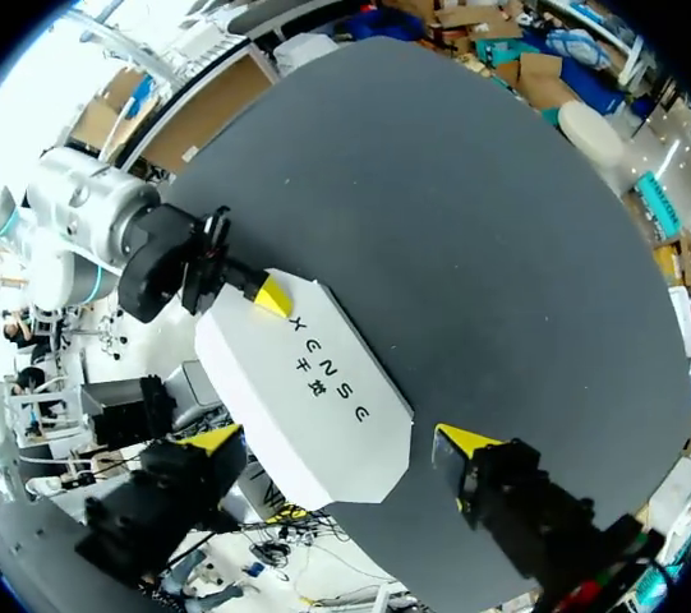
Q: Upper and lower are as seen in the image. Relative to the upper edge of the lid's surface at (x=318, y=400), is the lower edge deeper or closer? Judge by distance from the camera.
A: Closer.
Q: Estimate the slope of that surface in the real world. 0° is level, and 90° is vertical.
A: 62°.
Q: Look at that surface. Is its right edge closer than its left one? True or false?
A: False.
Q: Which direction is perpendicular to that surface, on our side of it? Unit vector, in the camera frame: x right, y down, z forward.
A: [0.56, -0.60, -0.58]
